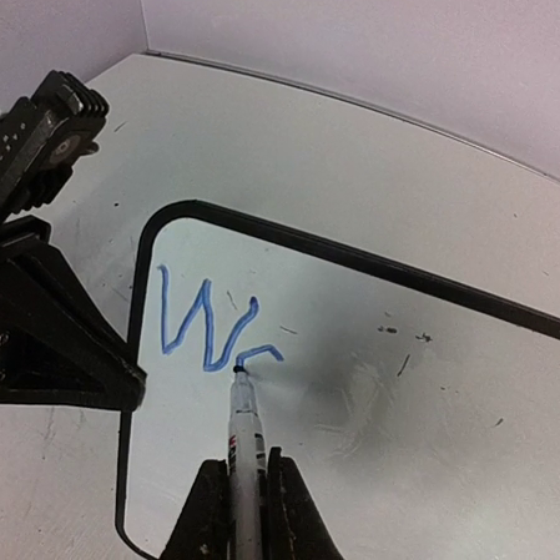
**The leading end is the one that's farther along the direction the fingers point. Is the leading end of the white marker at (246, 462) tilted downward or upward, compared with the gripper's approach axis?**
downward

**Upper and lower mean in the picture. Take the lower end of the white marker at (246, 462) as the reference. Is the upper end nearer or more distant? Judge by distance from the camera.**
more distant

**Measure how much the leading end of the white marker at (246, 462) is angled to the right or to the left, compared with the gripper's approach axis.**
1 degree to the left

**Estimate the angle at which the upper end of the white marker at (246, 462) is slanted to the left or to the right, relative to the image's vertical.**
2 degrees to the left

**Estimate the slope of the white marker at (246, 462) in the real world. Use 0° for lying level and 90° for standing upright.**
46 degrees

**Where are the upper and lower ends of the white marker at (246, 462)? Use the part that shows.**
(243, 365) and (249, 559)

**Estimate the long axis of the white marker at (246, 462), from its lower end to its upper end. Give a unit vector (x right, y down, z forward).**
x=-0.10, y=-0.13, z=0.99

